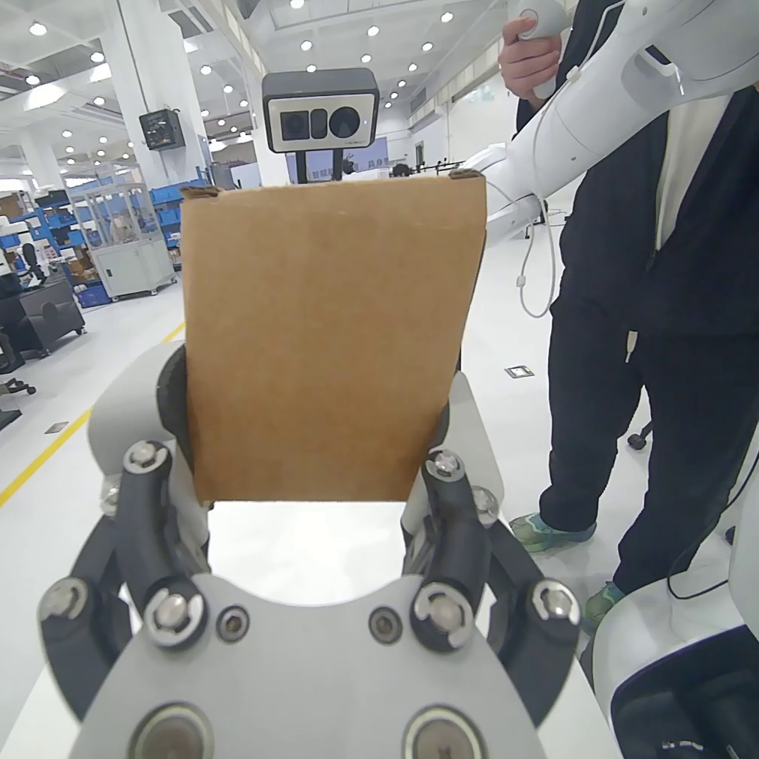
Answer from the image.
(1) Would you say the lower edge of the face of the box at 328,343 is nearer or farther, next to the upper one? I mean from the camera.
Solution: Farther.
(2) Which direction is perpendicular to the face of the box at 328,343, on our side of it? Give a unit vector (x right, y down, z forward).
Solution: (0.17, 0.30, -0.94)
